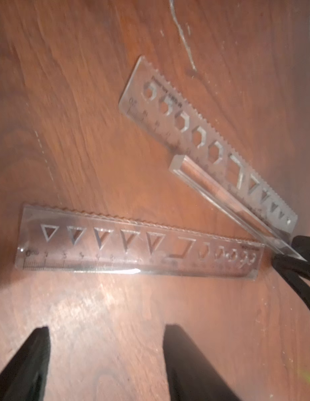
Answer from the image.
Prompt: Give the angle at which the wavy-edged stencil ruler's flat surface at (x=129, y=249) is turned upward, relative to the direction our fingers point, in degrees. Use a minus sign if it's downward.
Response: 16

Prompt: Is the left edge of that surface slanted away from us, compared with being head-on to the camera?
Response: Nope

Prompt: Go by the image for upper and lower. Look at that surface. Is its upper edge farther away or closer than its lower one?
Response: Closer

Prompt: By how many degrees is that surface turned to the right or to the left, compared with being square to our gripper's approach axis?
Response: To the right by 26°

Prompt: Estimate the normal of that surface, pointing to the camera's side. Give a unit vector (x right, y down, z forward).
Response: x=0.59, y=0.16, z=-0.79

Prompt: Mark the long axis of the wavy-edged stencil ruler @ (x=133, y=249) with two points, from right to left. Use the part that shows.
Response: (x=264, y=263) and (x=18, y=237)

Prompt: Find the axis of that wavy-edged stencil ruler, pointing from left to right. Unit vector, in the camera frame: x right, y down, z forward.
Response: x=0.78, y=0.18, z=0.61

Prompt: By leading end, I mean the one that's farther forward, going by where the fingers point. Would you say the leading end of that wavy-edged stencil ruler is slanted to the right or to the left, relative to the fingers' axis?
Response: To the right

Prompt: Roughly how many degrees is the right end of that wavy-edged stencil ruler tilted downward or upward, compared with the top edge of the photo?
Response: Downward by 6°

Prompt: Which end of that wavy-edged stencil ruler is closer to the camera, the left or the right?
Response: The left end

